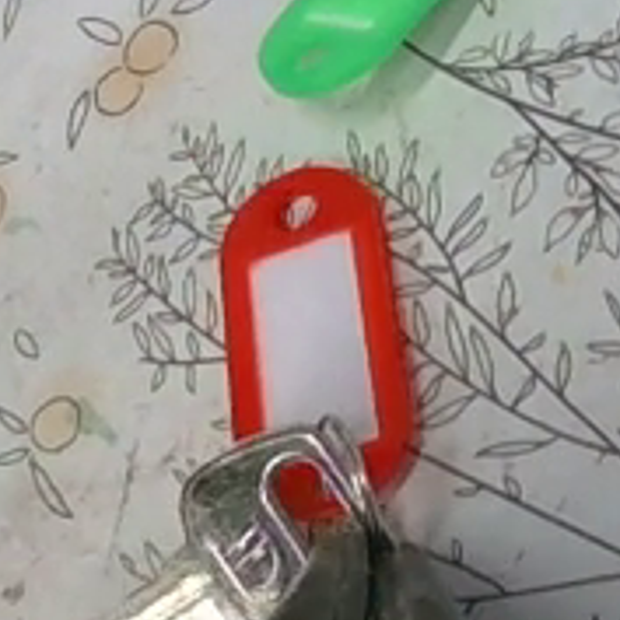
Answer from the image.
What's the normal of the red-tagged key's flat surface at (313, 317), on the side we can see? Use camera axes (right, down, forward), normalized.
[-0.44, -0.42, -0.79]
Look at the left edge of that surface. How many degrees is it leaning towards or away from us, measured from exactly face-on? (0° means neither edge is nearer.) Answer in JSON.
{"direction": "away", "degrees": 29}
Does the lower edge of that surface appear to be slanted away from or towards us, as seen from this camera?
towards
